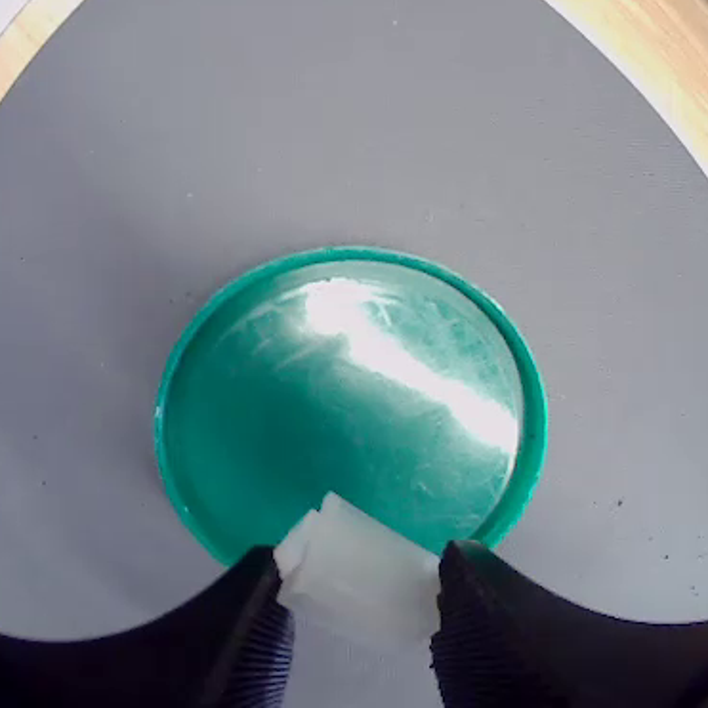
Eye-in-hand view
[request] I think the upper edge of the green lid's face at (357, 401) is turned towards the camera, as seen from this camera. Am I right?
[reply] yes
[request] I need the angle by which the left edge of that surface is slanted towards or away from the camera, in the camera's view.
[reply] 2° towards the camera
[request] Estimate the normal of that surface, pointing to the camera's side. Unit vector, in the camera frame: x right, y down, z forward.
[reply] (0.03, 0.13, -0.99)
